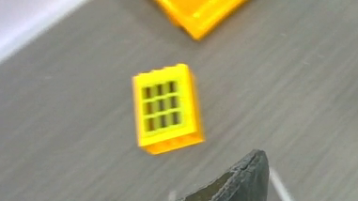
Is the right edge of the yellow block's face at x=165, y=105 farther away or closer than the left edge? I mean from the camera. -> closer
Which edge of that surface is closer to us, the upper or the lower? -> lower
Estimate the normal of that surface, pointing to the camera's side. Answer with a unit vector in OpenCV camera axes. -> [-0.37, -0.44, -0.82]
